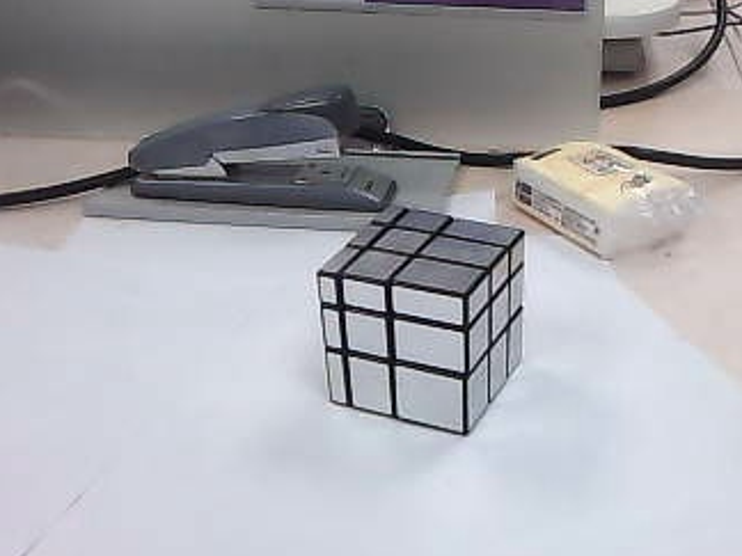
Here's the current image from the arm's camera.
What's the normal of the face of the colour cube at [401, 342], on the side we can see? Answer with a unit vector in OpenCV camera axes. [-0.46, 0.45, -0.77]
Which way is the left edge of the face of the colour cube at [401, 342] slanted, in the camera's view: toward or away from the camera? Away
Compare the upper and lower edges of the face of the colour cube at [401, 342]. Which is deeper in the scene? Lower
